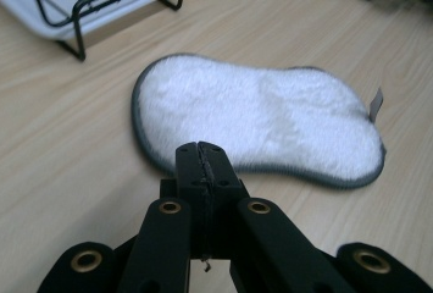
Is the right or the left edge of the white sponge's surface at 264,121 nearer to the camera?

left

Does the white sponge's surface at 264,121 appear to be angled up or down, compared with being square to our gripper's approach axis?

up

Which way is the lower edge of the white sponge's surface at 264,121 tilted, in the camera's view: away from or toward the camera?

toward

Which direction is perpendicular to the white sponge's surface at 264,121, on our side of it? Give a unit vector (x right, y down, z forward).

[0.28, -0.43, -0.86]

